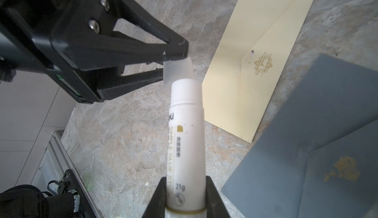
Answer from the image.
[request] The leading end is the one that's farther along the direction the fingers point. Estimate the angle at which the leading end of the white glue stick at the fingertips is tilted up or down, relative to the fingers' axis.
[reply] Up by 47 degrees.
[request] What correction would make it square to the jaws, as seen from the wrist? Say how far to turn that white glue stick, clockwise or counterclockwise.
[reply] Turn it counterclockwise by 1 degree.
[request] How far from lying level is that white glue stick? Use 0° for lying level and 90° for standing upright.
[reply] 1 degree.
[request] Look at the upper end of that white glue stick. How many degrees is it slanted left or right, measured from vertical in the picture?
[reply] 0 degrees.
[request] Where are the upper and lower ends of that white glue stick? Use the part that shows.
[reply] (x=186, y=78) and (x=186, y=217)
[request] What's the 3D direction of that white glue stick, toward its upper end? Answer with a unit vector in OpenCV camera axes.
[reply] (-0.01, -0.96, 0.28)
